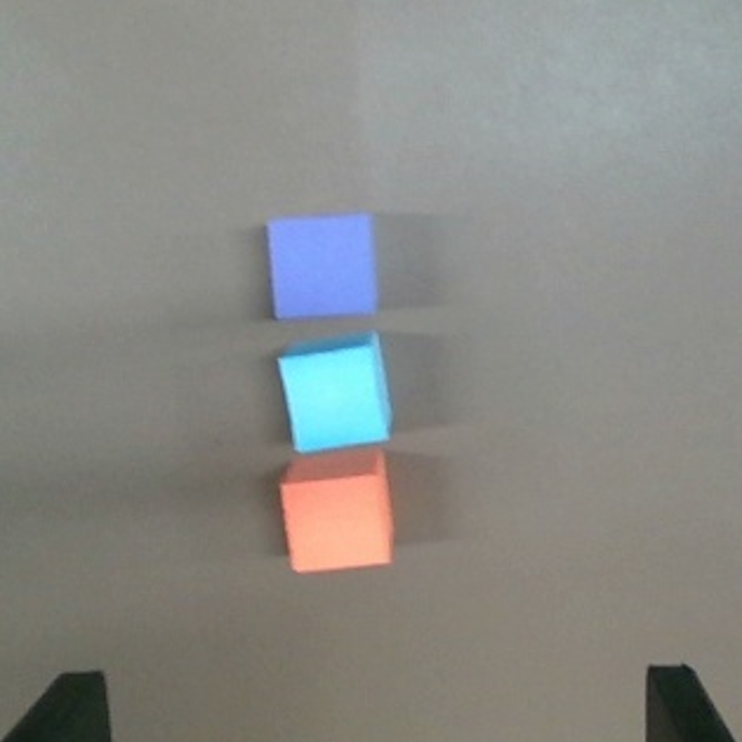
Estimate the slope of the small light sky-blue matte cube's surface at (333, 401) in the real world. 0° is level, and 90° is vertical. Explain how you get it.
Normal (right, down, forward): (-0.08, 0.27, -0.96)
Up: (-0.07, 0.22, -0.97)
Result: 3 degrees
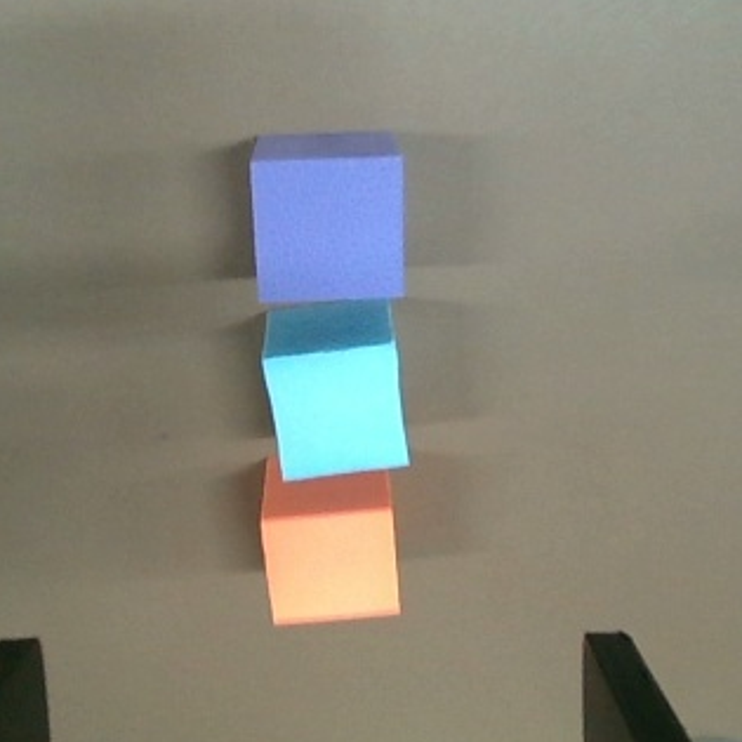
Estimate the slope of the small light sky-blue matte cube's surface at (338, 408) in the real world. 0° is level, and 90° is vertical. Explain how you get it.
Normal (right, down, forward): (0.04, 0.44, -0.89)
Up: (0.04, 0.43, -0.90)
Result: 1 degree
